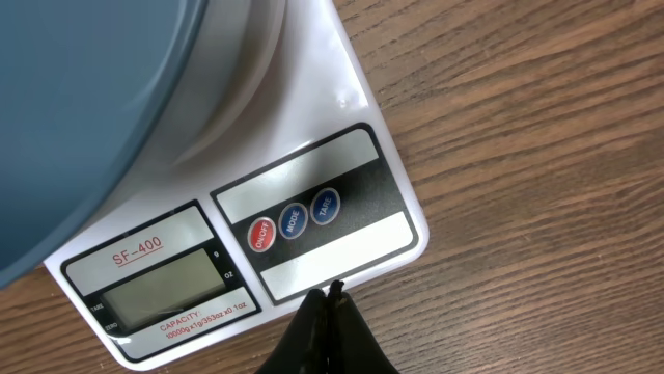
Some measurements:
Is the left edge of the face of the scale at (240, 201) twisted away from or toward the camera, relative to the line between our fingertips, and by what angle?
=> 0 degrees
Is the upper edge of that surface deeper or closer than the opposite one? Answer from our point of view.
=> closer
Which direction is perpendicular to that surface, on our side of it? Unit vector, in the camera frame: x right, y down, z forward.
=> [0.00, 0.23, -0.97]
